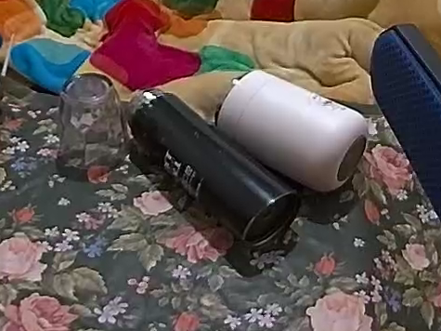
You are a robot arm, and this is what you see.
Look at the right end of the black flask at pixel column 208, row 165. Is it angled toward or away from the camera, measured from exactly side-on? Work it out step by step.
Ends: right column 285, row 228; left column 133, row 98
Axis, left to right (right, down, forward): [0.62, 0.55, -0.56]
Result: toward the camera
